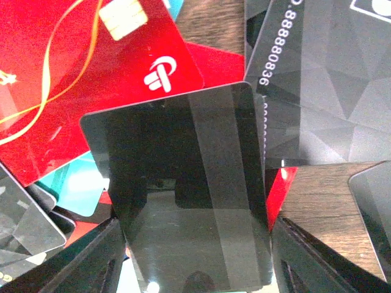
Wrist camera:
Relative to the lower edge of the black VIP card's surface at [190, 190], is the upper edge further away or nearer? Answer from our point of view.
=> Nearer
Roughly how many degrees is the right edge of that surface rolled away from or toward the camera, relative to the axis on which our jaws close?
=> 0 degrees
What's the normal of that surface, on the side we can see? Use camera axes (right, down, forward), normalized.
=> x=-0.02, y=0.39, z=-0.92
